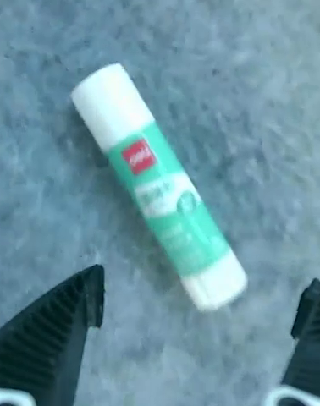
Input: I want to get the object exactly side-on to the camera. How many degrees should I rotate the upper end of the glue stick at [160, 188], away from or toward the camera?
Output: 0 deg
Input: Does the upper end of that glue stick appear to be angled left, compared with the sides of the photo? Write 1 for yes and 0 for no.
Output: 1
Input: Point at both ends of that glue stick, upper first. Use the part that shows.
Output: [94, 72] and [227, 303]
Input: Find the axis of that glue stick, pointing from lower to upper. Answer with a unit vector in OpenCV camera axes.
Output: x=-0.49, y=-0.87, z=-0.04
